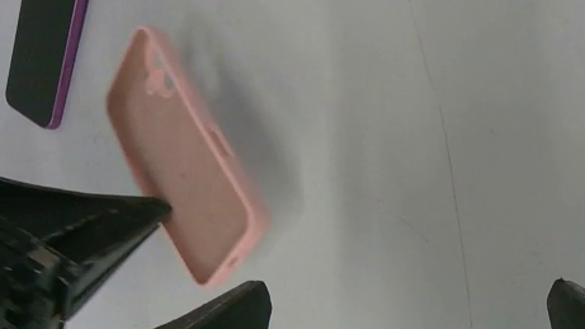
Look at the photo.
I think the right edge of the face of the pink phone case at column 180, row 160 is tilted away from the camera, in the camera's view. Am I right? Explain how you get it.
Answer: Normal (right, down, forward): [-0.70, 0.02, -0.72]
Result: no
